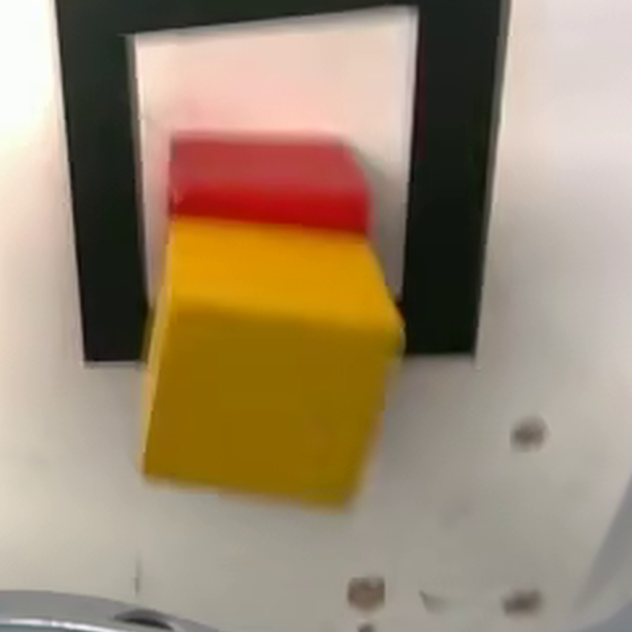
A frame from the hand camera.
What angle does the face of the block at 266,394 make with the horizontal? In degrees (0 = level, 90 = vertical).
1°
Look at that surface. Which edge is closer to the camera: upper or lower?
the upper edge
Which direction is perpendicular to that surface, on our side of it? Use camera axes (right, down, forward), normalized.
(0.11, 0.44, -0.89)
